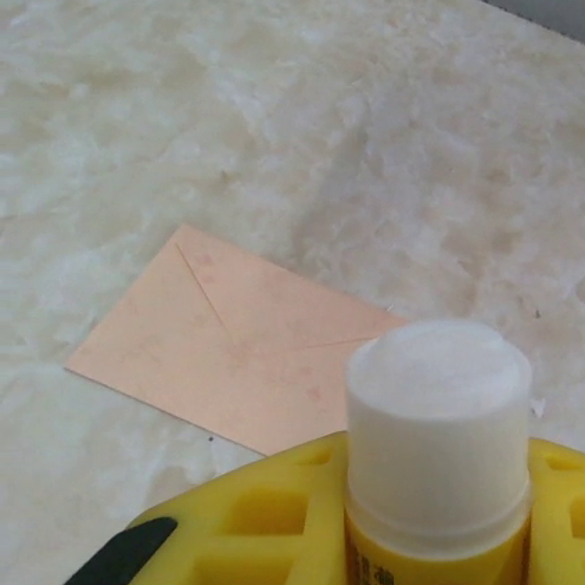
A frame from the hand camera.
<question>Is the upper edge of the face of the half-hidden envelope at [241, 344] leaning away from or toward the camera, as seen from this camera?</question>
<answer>Away from the camera.</answer>
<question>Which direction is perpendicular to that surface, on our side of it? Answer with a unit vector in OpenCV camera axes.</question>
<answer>x=0.04, y=-0.52, z=-0.86</answer>
